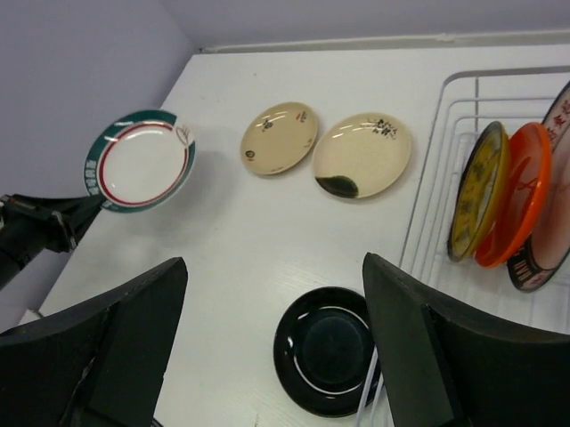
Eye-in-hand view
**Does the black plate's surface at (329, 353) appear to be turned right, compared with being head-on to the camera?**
No

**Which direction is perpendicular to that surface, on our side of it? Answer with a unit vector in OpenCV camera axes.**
[-0.43, -0.43, -0.79]

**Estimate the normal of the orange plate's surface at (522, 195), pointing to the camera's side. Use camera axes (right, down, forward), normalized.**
[-0.94, -0.26, 0.22]

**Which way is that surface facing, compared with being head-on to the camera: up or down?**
Up

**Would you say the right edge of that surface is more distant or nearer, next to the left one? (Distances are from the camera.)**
Nearer

